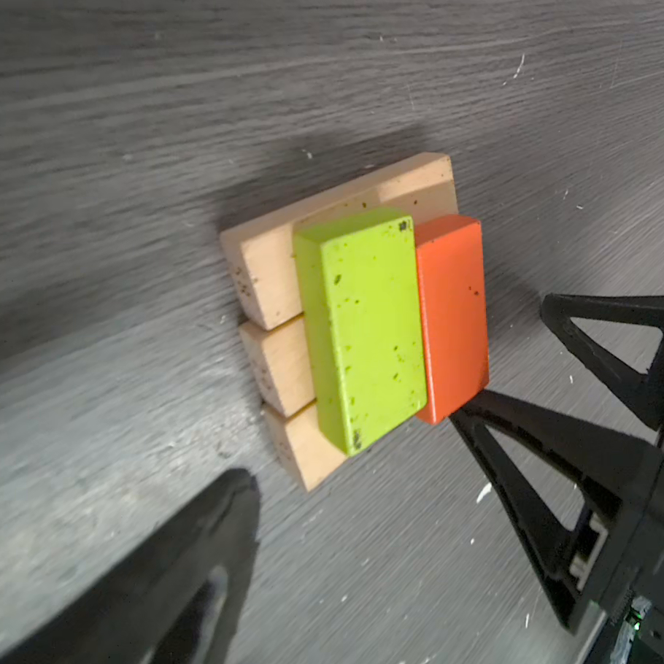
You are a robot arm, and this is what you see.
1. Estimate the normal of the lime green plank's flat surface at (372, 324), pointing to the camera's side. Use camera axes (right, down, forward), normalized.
x=0.53, y=0.31, z=-0.79
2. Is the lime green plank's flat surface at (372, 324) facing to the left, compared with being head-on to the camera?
no
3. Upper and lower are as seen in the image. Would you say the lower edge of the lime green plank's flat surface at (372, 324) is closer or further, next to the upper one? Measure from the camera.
further
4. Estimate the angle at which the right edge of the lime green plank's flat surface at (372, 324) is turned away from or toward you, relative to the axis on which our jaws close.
away by 48°
